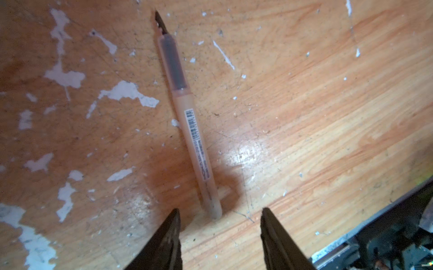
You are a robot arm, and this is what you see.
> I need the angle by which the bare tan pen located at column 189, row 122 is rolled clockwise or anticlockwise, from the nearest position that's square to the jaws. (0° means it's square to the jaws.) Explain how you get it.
Ends: upper column 158, row 11; lower column 216, row 219
Axis, lower to upper (right, down, forward): (-0.24, -0.94, -0.26)
Fingers: (0.01, -0.48, 0.88)
Result: 14 deg anticlockwise
